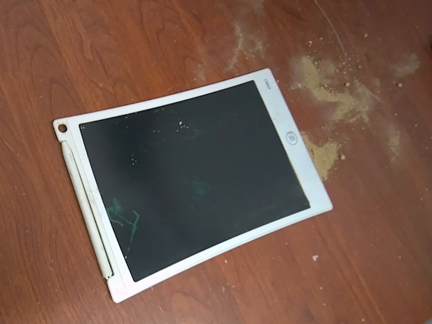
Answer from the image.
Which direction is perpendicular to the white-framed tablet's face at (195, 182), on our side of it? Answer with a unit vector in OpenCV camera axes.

[0.55, -0.34, -0.76]

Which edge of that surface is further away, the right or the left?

Right

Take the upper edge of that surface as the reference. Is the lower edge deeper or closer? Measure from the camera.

Closer

